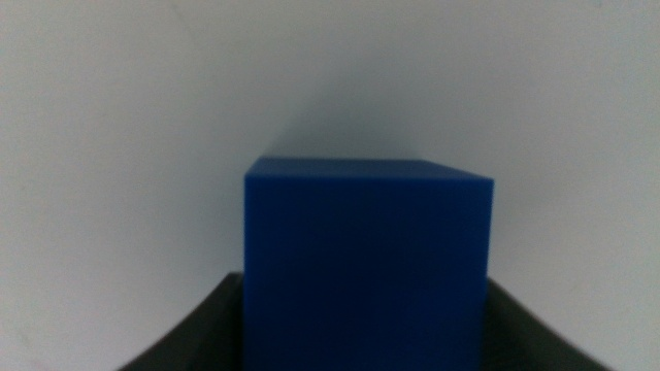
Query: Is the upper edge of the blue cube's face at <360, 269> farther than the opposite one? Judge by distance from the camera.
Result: nope
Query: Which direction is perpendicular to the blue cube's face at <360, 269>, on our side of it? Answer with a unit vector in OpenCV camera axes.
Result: [0.05, 0.10, -0.99]
